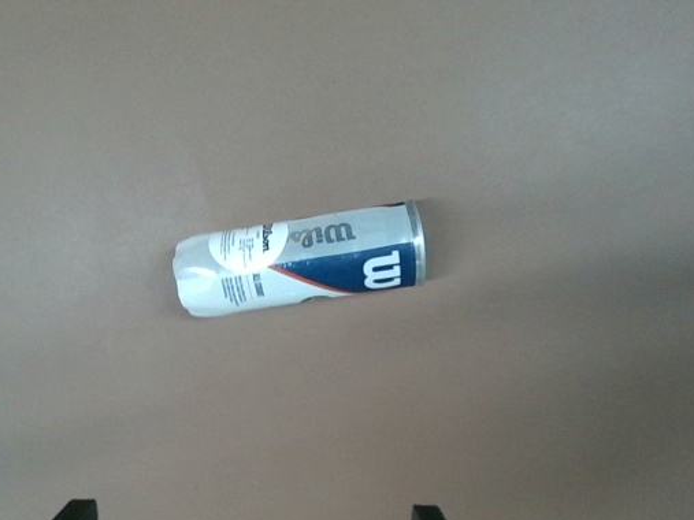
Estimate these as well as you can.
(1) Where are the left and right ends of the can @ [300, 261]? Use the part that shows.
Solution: [175, 283] and [428, 238]
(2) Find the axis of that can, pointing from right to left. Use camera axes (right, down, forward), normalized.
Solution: (-0.99, 0.17, -0.03)
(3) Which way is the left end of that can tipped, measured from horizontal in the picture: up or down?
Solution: down
